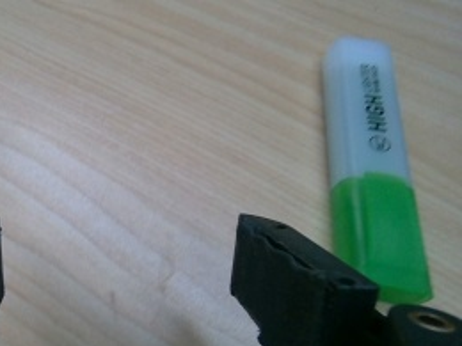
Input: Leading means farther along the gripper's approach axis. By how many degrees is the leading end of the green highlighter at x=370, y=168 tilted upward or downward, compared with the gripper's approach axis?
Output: 44 deg up
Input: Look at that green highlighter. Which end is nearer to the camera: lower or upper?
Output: lower
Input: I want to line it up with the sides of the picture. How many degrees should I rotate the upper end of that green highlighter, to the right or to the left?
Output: turn it 6 deg right
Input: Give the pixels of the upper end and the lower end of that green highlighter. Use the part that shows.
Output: x=355, y=33 and x=385, y=302
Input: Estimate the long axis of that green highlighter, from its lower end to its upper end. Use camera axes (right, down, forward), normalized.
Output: x=0.06, y=-0.79, z=0.60
